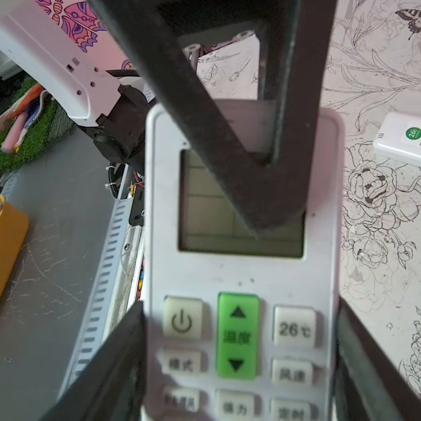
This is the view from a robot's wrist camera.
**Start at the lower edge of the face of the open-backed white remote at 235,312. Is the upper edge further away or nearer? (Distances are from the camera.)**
Nearer.

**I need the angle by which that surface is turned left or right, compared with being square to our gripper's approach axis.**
Left by 4°.

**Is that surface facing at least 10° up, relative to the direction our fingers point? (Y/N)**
Y

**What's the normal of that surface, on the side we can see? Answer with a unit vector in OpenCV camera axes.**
[-0.13, 0.21, -0.97]

